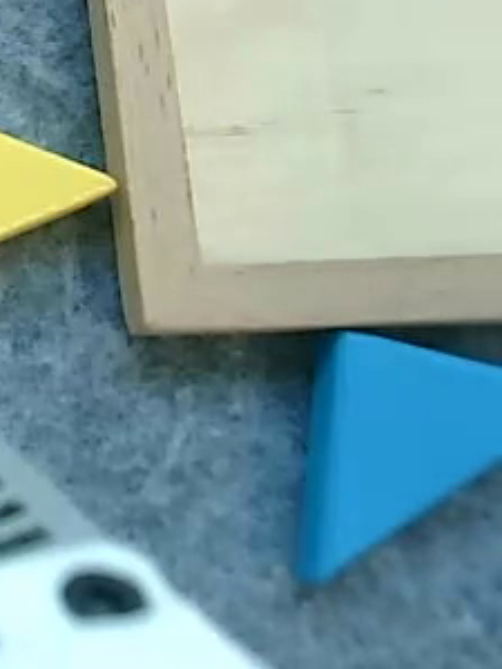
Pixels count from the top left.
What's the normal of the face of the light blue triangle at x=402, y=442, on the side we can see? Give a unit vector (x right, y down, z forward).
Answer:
x=0.32, y=-0.13, z=-0.94
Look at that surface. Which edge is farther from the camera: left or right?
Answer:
right
